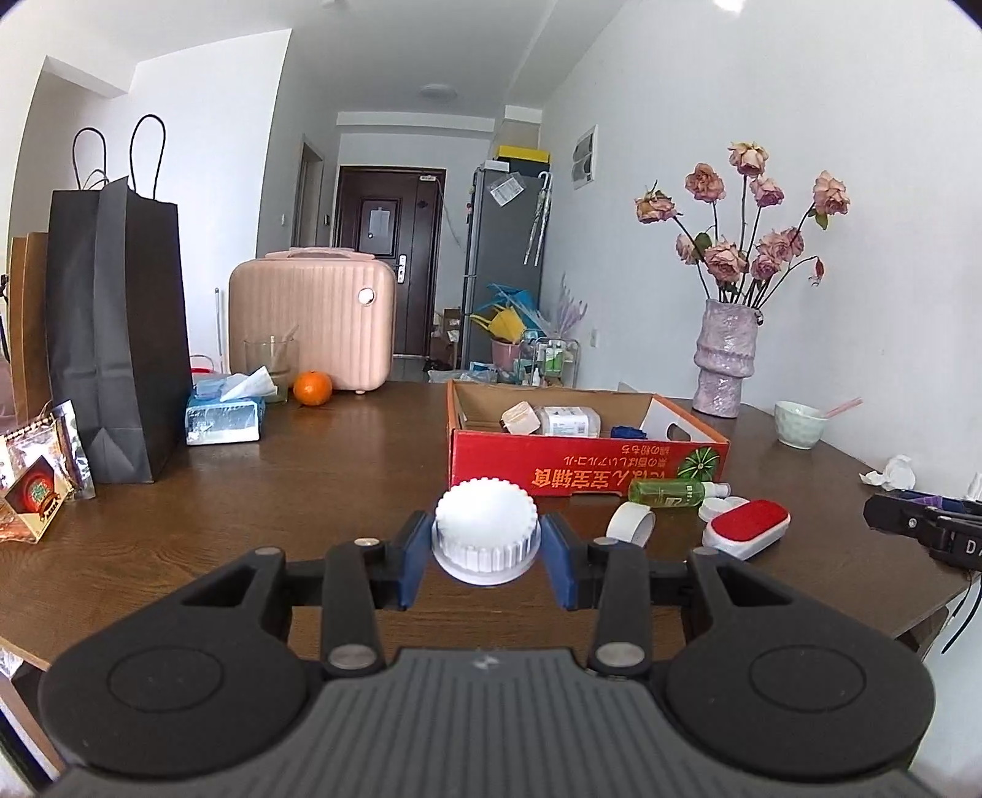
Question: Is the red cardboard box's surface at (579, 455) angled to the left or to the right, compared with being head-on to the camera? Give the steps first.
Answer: Normal (right, down, forward): (0.10, 0.30, -0.95)
Result: right

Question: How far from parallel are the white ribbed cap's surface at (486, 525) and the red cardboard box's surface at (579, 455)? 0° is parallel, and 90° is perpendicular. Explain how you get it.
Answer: Normal (right, down, forward): (-0.04, -0.77, -0.64)
Other normal: (0.10, 0.30, -0.95)
Result: 69 degrees

